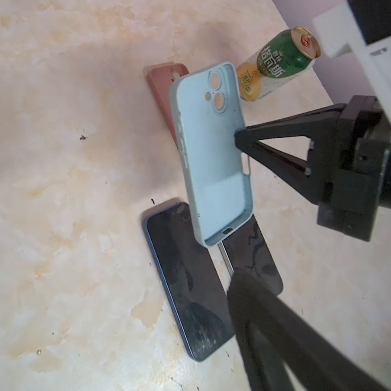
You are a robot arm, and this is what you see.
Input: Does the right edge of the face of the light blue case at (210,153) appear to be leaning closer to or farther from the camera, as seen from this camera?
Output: farther
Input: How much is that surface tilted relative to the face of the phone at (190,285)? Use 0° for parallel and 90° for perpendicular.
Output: 25 degrees
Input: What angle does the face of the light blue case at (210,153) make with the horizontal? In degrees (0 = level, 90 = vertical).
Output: 27 degrees
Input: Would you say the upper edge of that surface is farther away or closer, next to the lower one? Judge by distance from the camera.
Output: closer
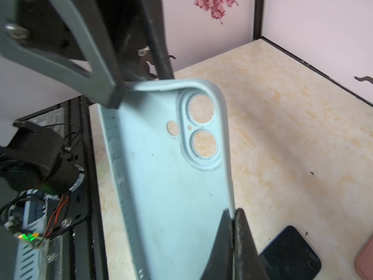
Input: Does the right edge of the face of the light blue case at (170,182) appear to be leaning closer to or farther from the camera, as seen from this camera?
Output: closer
